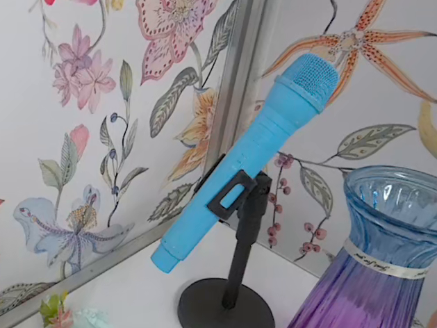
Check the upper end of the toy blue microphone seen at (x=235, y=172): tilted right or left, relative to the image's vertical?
Right.
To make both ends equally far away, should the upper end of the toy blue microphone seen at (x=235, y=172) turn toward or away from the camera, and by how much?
Turn it 3° away from the camera.
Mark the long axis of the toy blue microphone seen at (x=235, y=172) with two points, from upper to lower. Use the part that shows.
(x=326, y=61) and (x=157, y=267)
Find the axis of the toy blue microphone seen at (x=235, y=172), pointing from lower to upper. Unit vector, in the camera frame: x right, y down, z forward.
x=0.63, y=-0.78, z=-0.06
